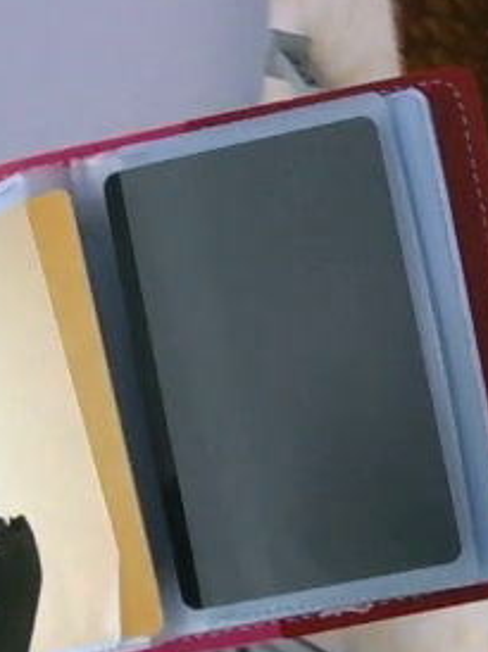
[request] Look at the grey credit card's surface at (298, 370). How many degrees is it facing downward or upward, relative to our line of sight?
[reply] 3 degrees upward
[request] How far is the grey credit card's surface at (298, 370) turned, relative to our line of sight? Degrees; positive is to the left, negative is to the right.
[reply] 5
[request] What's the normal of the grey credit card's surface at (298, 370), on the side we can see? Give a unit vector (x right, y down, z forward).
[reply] [-0.14, -0.10, -0.99]
